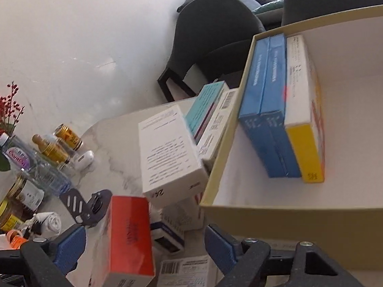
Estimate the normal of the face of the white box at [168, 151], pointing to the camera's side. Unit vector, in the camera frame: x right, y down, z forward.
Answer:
[-0.37, -0.70, -0.61]
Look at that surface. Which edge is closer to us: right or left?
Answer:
right
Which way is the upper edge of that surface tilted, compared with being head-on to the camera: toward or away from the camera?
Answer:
away
